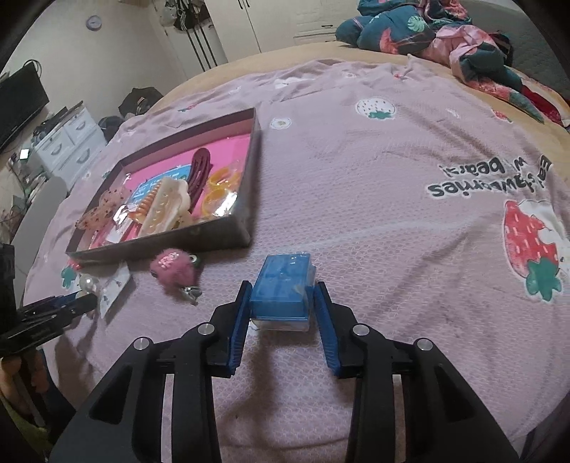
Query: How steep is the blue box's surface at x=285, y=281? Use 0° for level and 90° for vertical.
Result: 23°.
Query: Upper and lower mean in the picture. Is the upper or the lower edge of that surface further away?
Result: Upper.
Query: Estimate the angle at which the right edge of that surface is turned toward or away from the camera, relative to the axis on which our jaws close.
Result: 8° toward.
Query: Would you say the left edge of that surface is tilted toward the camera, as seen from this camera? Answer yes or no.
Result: No.
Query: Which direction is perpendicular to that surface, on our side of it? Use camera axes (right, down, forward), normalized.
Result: [-0.14, -0.85, -0.50]
